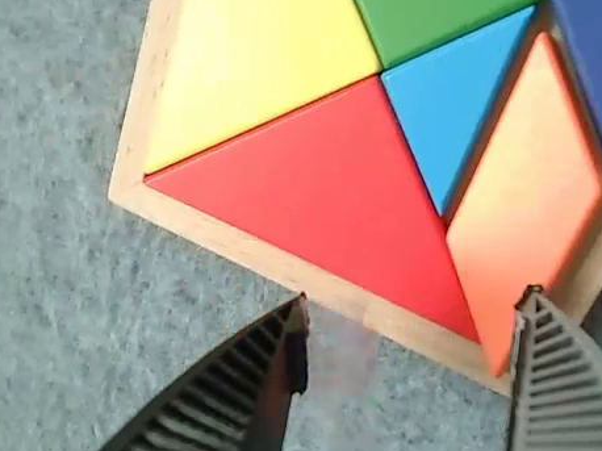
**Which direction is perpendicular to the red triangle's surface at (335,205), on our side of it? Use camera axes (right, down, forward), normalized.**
[-0.37, 0.27, -0.89]

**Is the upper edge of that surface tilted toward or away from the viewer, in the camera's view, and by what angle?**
toward by 15 deg

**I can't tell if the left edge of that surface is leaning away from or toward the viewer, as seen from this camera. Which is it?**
away

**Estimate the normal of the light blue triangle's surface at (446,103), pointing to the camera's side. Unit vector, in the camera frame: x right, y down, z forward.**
[-0.35, 0.26, -0.90]

